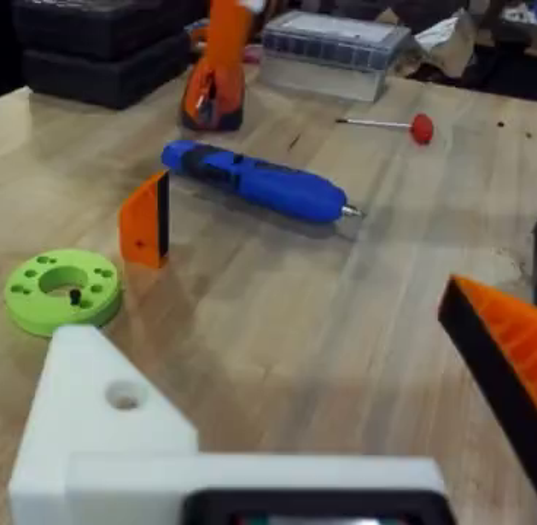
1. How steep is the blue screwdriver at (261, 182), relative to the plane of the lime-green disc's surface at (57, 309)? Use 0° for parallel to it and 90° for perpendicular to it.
1°
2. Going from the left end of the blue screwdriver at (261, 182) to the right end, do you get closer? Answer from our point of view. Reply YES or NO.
YES
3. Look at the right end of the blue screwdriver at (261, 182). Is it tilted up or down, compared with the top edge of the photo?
down
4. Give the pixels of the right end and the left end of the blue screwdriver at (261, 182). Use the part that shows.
(362, 215) and (163, 150)
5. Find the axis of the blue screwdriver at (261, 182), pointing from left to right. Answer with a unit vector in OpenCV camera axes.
[0.87, 0.35, -0.33]
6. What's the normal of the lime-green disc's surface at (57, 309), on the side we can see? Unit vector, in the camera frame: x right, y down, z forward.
[0.11, -0.78, -0.62]
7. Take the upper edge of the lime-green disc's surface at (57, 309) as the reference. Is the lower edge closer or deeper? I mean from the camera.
closer
